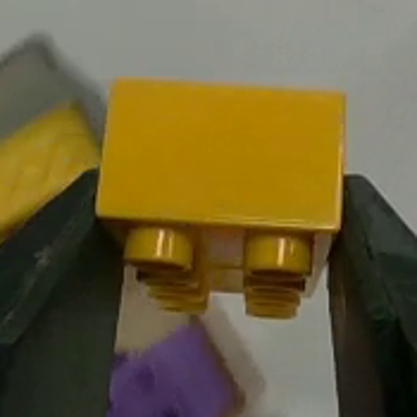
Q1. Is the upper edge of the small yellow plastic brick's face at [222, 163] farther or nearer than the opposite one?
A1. Farther

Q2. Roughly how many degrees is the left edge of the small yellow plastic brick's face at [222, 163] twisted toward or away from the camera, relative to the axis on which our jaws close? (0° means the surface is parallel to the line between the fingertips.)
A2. 2° away from the camera

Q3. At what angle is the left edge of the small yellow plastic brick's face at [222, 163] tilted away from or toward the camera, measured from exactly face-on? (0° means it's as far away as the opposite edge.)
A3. 5° away from the camera

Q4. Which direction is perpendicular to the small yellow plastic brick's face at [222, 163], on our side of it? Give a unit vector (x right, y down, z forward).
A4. x=-0.10, y=-0.19, z=-0.98

